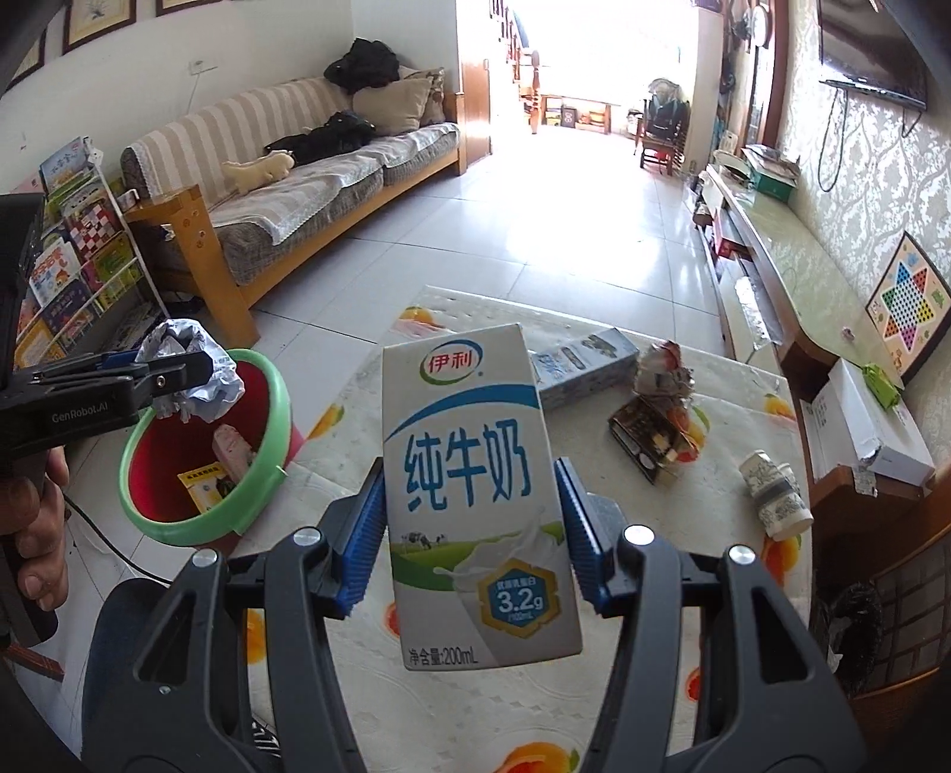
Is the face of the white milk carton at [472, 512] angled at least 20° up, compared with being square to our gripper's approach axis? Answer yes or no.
Yes

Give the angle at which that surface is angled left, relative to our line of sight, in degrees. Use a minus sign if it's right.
8

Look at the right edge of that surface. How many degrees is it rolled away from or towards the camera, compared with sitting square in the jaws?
Towards by 8°

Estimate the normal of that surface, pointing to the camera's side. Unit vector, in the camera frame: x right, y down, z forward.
(-0.13, -0.44, -0.89)

